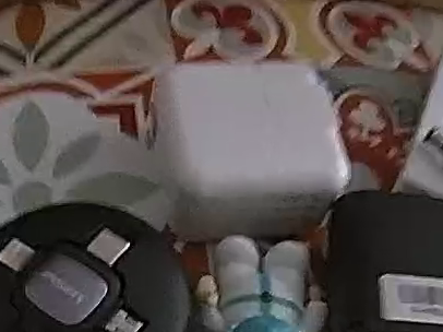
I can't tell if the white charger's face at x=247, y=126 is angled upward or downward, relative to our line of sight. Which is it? up
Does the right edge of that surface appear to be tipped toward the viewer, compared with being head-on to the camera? no
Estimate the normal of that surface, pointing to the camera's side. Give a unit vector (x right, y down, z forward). [0.14, -0.57, -0.81]
